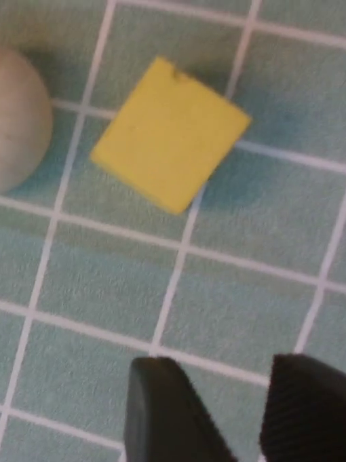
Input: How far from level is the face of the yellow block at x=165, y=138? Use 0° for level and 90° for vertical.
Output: 1 degree
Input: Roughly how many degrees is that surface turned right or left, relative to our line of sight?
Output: right by 5 degrees
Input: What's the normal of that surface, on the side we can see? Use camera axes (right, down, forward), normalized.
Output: (0.11, 0.07, -0.99)
